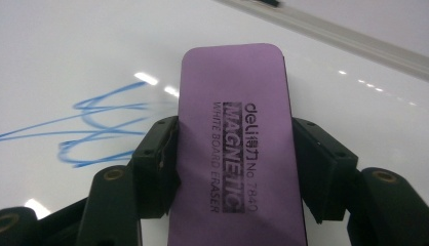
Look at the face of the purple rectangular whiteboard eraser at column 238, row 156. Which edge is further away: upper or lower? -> the upper edge
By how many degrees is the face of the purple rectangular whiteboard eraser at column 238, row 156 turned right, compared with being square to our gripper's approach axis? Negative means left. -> -8
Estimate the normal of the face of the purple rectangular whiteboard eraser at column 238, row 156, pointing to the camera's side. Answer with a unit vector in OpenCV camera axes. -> x=-0.09, y=-0.29, z=-0.95
